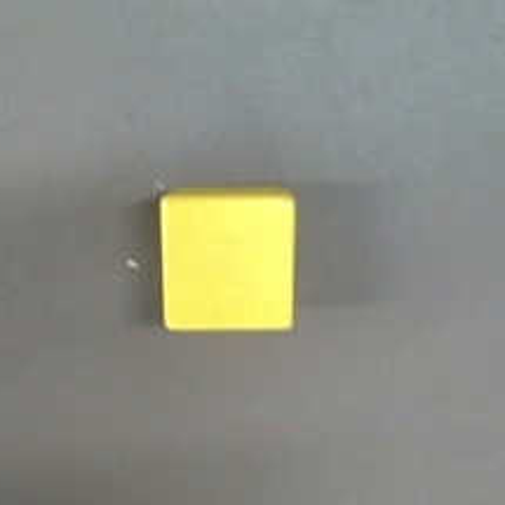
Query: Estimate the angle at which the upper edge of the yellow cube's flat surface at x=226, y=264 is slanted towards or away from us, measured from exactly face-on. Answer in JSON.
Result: {"direction": "towards", "degrees": 6}
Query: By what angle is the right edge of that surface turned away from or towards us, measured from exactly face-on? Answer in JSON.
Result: {"direction": "towards", "degrees": 3}
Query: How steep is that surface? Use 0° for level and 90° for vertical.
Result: 2°.
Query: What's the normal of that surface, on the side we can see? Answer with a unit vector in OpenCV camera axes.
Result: (-0.02, 0.10, -0.99)
